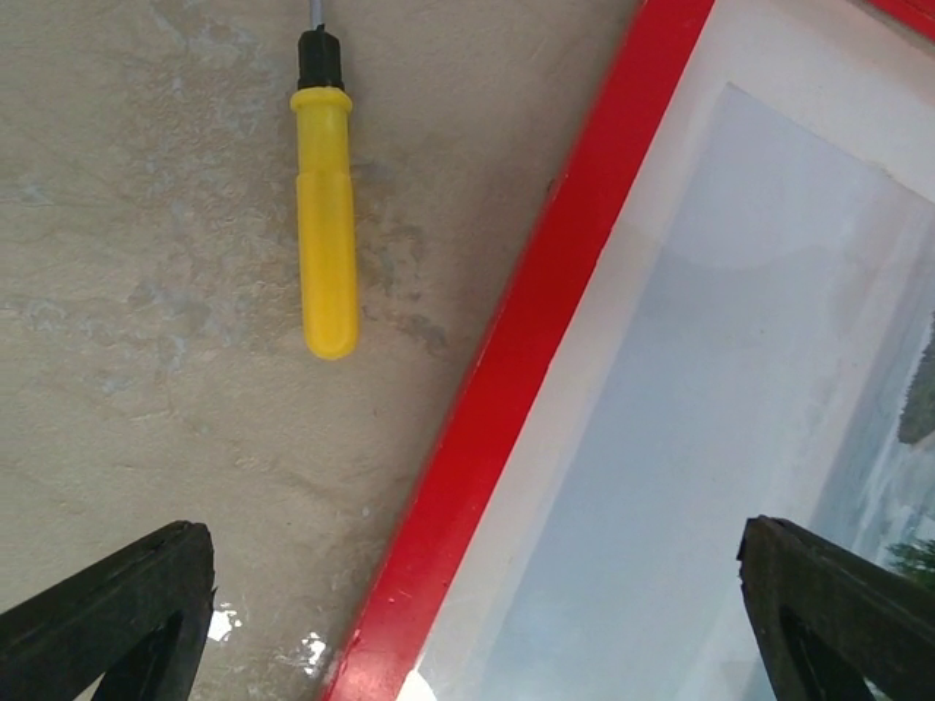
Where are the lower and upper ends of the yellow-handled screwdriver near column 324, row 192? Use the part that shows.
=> column 330, row 358 and column 318, row 0
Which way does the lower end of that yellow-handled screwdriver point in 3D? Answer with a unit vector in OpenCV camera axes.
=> (0.04, 1.00, -0.02)
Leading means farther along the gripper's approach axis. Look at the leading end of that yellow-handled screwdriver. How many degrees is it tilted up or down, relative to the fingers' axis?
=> Up by 64°.
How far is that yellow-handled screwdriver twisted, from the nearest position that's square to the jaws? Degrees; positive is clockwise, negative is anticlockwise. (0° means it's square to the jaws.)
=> -2
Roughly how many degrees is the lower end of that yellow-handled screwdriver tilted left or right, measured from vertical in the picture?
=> Right by 2°.
